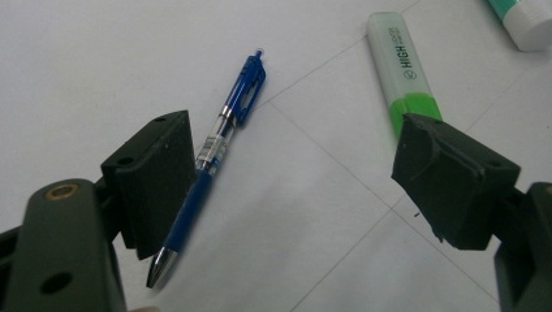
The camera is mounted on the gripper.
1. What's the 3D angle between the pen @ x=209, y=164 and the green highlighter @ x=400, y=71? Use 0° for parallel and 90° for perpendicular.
16°.
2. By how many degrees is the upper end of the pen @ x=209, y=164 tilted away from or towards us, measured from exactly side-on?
28° away.
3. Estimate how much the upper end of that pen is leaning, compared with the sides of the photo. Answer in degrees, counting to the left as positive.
-24
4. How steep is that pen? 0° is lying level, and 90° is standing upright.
1°.
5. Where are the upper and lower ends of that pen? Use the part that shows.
x=261, y=51 and x=153, y=288
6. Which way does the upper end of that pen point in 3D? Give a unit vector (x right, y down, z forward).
[0.27, -0.83, 0.48]
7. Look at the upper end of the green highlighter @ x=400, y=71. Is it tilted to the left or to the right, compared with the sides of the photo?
Left.
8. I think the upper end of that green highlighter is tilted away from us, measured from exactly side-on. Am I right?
Yep.
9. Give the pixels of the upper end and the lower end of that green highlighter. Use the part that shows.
x=380, y=9 and x=419, y=129
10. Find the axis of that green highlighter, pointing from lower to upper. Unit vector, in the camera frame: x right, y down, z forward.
[-0.01, -0.87, 0.49]
